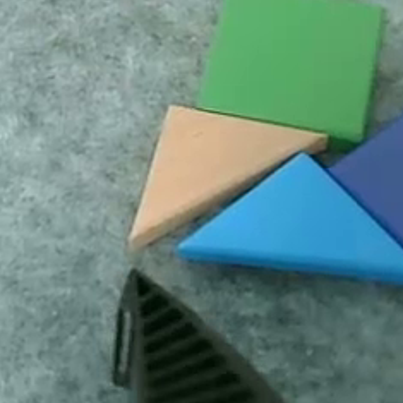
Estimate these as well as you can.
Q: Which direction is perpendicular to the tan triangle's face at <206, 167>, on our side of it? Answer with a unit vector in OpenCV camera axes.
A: x=-0.03, y=-0.28, z=-0.96
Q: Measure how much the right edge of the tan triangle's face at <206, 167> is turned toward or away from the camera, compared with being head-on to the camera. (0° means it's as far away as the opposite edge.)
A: toward by 1°
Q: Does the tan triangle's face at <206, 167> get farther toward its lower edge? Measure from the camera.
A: no
